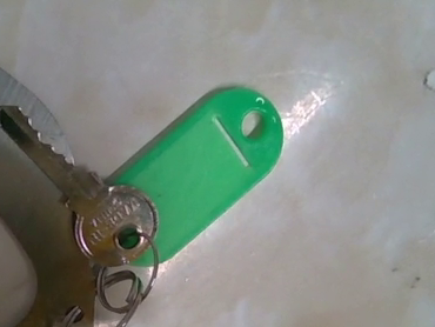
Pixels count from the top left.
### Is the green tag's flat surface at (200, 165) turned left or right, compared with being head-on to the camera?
Right

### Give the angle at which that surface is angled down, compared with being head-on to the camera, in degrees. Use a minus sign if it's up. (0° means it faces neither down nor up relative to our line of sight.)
8

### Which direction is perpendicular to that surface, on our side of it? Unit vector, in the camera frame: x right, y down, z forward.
(0.44, 0.12, -0.89)

